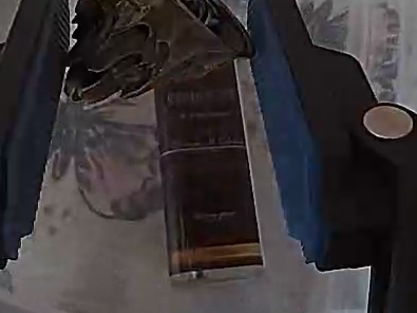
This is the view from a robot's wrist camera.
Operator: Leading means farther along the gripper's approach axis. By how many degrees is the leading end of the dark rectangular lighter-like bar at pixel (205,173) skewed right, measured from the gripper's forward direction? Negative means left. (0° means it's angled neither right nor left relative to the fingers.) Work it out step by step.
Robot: Ends: upper (192,70); lower (219,275)
Axis, lower to upper (right, down, forward): (-0.13, -0.93, 0.35)
Fingers: (-0.07, -0.67, 0.73)
Result: -5
